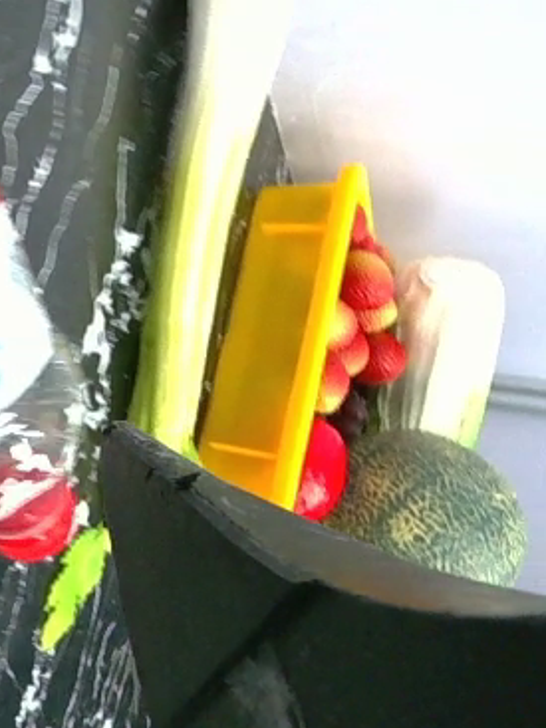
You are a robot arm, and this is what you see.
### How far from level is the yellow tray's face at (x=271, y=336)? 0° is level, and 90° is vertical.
77°

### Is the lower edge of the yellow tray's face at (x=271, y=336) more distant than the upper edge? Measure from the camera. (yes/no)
No

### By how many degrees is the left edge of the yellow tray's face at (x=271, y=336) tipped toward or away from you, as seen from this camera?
23° away

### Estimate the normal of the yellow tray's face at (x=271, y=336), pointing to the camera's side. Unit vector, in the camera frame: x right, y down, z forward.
[-0.37, -0.34, -0.86]

